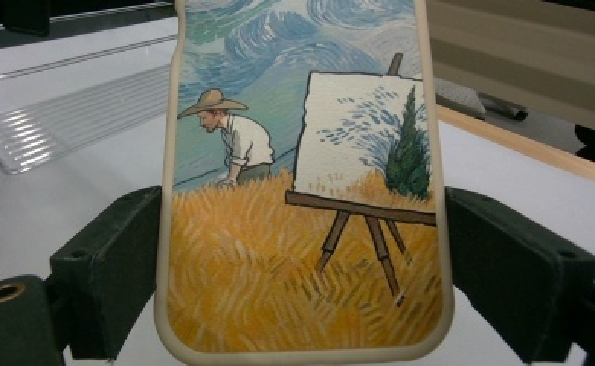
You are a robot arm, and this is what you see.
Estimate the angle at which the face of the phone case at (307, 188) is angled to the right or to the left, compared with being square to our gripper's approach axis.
to the left by 2°
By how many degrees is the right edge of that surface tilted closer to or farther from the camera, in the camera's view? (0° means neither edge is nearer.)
farther from the camera by 5°
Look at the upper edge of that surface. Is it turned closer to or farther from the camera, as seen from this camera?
farther from the camera
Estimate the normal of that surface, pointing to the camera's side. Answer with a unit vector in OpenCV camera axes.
(0.06, -0.18, -0.98)
